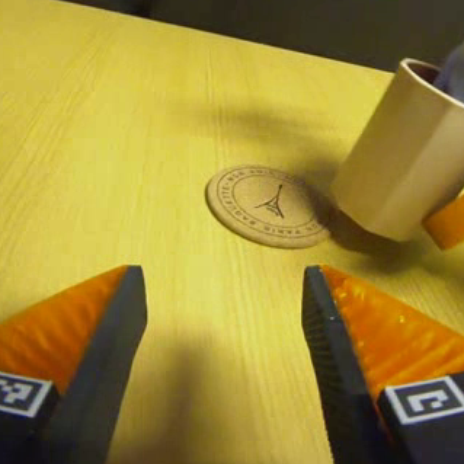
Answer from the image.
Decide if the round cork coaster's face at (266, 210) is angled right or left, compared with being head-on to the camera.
Right.
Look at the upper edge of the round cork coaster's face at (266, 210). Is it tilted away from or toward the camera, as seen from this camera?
Away.
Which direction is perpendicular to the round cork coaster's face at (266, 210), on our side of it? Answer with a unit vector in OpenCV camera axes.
x=0.26, y=-0.68, z=-0.68
